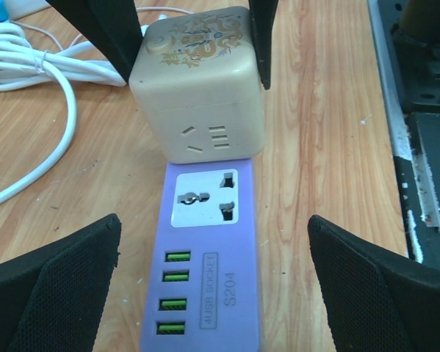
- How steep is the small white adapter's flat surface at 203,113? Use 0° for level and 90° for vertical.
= 88°
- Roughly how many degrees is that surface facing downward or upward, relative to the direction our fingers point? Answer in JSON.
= {"direction": "down", "degrees": 3}
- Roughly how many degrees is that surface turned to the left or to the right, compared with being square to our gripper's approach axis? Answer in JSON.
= {"direction": "left", "degrees": 2}
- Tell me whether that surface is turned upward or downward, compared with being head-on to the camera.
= down
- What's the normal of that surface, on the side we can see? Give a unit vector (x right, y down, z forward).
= [-0.04, 0.79, -0.61]
